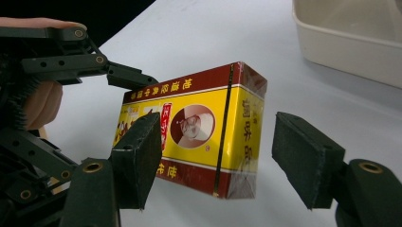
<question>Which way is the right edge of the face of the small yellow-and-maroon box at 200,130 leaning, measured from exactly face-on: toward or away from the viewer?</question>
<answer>Toward the viewer.</answer>
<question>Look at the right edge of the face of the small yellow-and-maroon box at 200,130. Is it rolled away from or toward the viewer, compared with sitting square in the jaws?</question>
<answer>Toward the viewer.</answer>
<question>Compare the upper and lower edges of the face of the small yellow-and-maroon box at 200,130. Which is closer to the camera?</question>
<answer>The lower edge.</answer>
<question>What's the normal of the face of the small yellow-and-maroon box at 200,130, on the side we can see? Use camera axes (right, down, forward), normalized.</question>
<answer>[-0.70, -0.24, -0.67]</answer>
